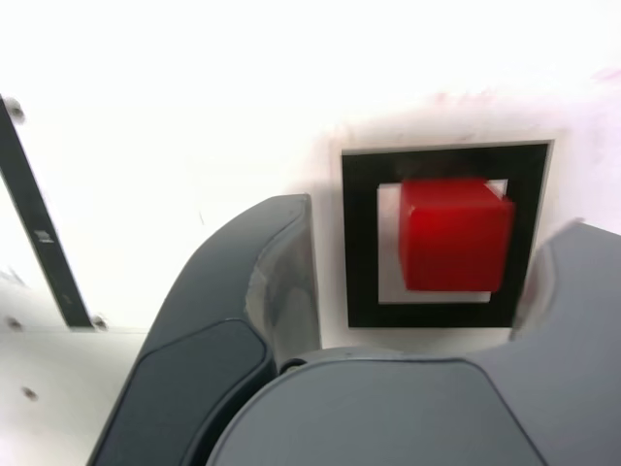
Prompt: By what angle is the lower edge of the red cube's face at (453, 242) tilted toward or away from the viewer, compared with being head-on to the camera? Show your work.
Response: Normal (right, down, forward): x=-0.11, y=0.40, z=-0.91
Result: away from the viewer by 25 degrees

